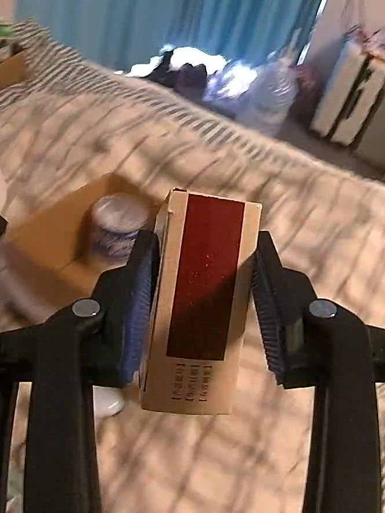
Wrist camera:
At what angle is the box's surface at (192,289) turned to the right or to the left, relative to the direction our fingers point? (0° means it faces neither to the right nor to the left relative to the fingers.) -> to the right by 10 deg
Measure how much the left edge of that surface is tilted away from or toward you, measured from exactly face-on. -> toward me by 7 deg
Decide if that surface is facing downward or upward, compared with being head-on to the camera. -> downward
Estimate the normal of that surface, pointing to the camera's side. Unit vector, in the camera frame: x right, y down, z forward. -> (0.13, 0.07, -0.99)
